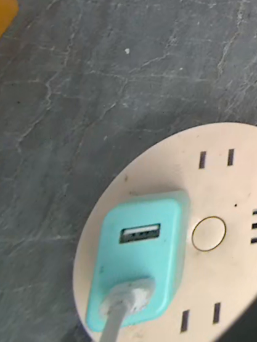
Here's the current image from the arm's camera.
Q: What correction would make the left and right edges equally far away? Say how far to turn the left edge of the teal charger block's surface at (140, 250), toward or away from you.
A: Turn it toward me by 7 degrees.
